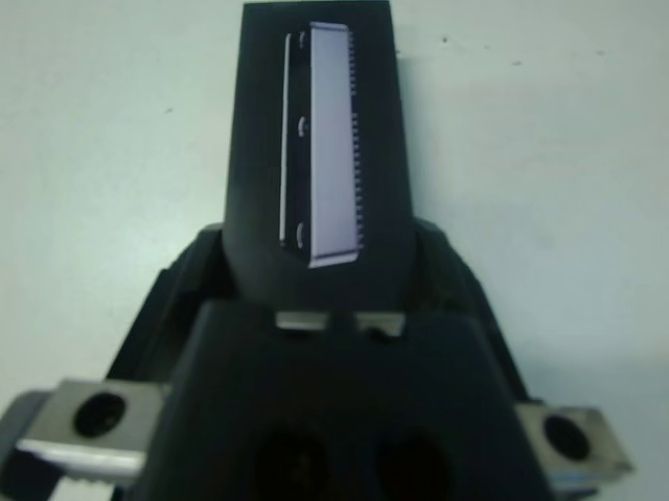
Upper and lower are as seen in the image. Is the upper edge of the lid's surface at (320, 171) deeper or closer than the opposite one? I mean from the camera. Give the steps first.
Normal (right, down, forward): (0.03, -0.27, -0.96)
Result: Deeper
